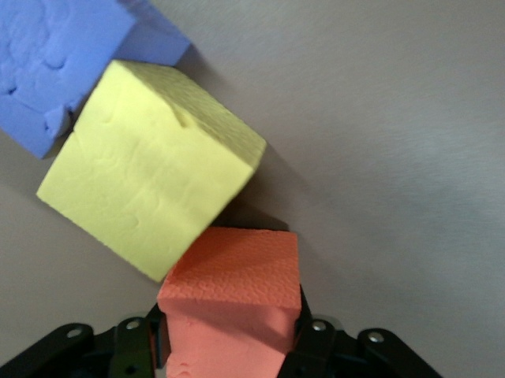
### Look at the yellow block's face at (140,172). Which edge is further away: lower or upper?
Lower.

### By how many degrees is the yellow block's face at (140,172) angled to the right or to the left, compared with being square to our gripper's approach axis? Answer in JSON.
{"direction": "left", "degrees": 3}

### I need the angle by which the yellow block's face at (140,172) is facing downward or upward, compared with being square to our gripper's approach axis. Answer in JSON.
{"direction": "down", "degrees": 12}

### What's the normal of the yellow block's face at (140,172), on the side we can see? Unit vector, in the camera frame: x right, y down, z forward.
[-0.06, 0.27, -0.96]

